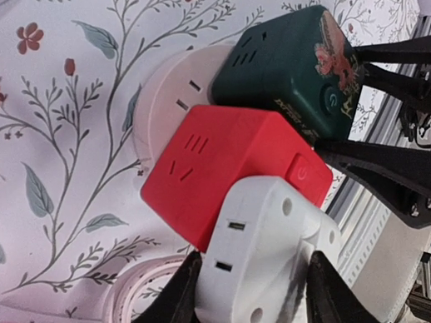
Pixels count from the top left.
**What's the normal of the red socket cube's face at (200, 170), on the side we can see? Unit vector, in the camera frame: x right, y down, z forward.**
x=-0.67, y=-0.44, z=-0.60

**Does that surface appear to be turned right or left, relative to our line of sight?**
Left.

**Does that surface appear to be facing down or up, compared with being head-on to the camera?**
Up.

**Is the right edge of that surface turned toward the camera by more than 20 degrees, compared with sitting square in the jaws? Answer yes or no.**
Yes.

